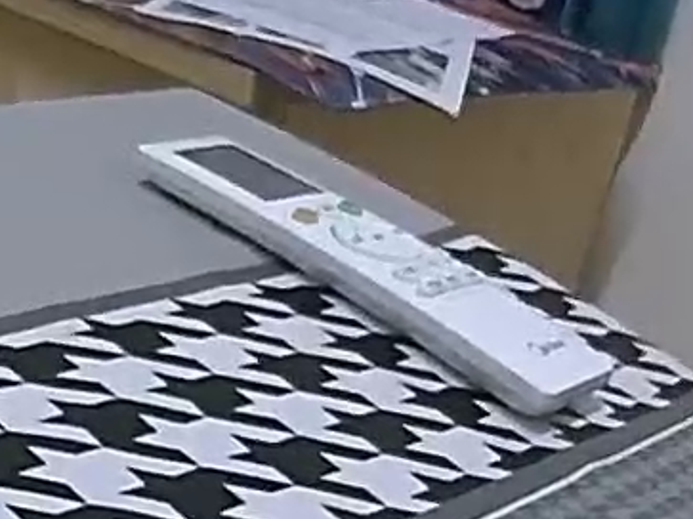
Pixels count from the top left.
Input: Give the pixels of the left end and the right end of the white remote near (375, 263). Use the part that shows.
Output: (146, 135) and (594, 404)
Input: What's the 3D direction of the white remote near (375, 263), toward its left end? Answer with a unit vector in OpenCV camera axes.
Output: (-0.74, -0.43, 0.52)
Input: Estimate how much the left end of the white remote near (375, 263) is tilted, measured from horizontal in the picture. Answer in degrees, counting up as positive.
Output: 31
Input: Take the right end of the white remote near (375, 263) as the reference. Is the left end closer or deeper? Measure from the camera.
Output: Deeper.
